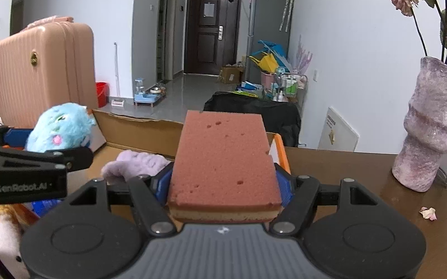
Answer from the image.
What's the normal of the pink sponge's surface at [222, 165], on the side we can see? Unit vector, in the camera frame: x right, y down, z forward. x=0.07, y=-0.76, z=-0.65
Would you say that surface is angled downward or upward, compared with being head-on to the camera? upward
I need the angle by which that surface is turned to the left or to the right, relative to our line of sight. to the right by 5°
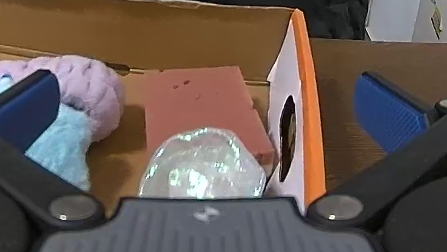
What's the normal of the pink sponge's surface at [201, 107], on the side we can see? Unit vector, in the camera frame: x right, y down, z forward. x=0.05, y=-0.77, z=-0.63
